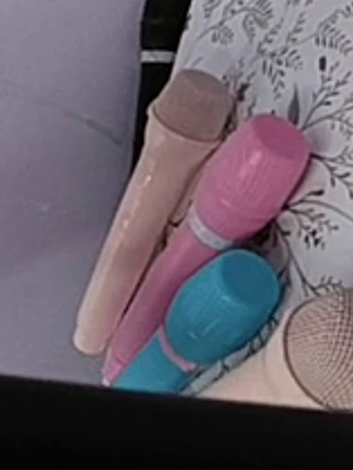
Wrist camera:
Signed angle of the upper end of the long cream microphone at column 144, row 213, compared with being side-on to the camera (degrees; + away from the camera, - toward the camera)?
-34
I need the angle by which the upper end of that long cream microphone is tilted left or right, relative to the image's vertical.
Right by 25 deg
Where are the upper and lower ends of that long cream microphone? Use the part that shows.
column 211, row 76 and column 84, row 352
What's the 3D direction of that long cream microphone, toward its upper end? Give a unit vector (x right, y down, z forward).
[0.38, -0.75, -0.54]
